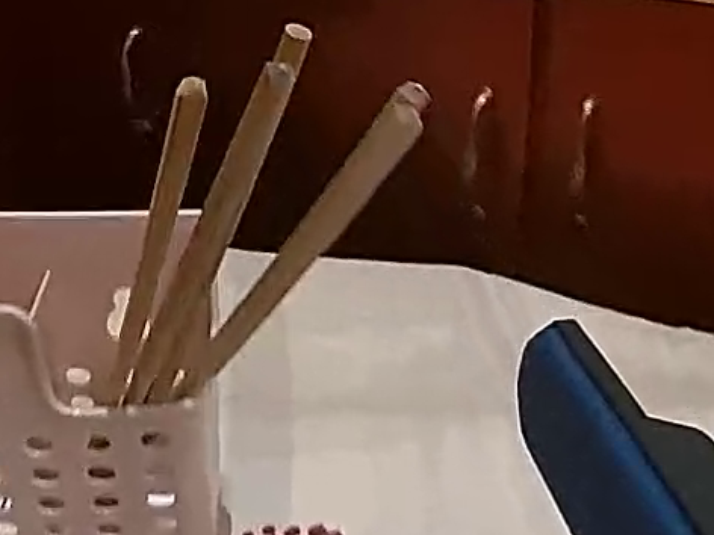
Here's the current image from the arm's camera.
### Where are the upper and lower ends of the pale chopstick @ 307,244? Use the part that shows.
426,91 and 183,393

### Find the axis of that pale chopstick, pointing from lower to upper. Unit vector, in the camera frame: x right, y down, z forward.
(0.49, -0.55, -0.68)

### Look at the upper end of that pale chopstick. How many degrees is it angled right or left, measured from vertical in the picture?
Right by 39 deg.

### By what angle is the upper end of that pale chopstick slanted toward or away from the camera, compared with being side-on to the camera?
Toward by 46 deg.

